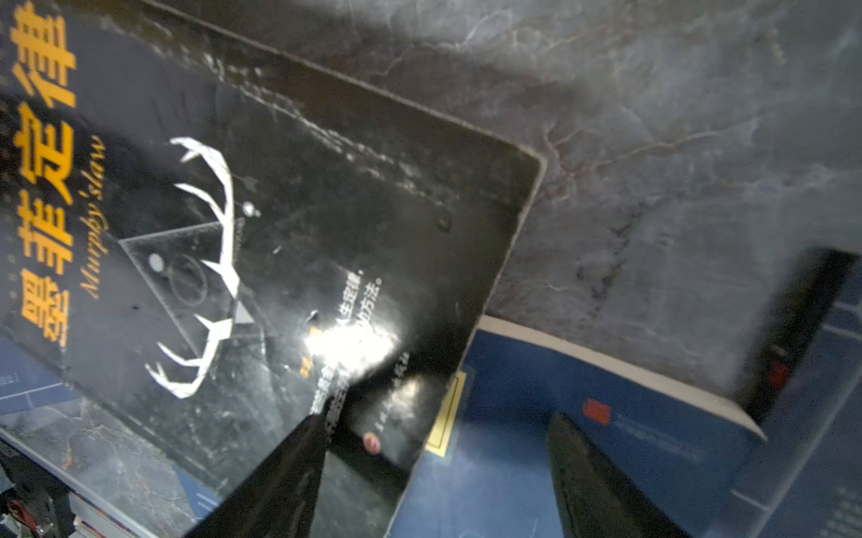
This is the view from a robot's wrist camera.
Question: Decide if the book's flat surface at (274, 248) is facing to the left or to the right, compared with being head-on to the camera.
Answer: to the left

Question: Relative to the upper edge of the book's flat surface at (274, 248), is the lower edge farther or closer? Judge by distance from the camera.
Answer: farther

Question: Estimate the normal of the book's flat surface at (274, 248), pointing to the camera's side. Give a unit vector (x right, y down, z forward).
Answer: x=-0.29, y=0.21, z=-0.93

